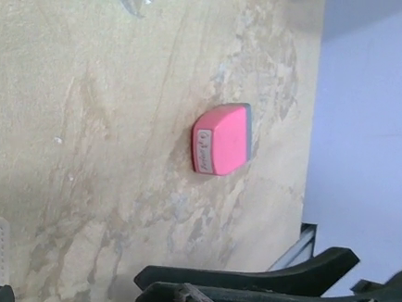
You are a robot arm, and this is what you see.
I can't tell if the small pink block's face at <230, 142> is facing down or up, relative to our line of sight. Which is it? Down.
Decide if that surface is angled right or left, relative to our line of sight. Right.
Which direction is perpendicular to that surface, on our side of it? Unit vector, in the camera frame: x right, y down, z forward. (0.81, 0.11, -0.57)
